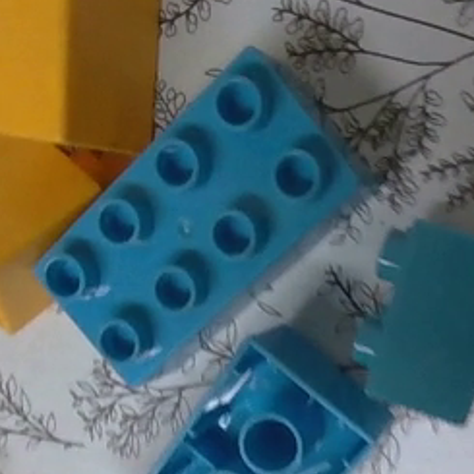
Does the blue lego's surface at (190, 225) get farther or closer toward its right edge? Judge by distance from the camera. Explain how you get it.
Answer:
Normal (right, down, forward): x=-0.38, y=0.05, z=-0.92
Result: Closer
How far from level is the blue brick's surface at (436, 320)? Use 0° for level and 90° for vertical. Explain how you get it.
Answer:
Normal (right, down, forward): x=-0.37, y=0.01, z=-0.93
Up: x=-0.38, y=0.04, z=-0.92
Result: 2 deg
